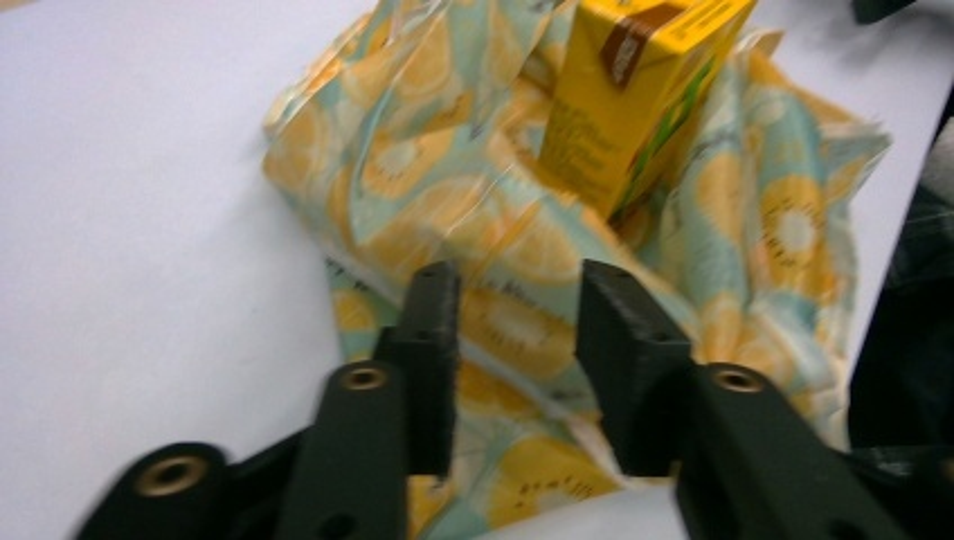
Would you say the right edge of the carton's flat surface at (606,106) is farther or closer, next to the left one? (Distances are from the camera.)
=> Closer
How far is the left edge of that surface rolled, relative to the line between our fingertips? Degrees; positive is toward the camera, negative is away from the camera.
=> -41
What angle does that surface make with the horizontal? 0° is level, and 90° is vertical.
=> 86°
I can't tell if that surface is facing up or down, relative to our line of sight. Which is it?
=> Down
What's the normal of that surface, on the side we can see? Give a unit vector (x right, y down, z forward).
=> x=-0.65, y=0.56, z=-0.51
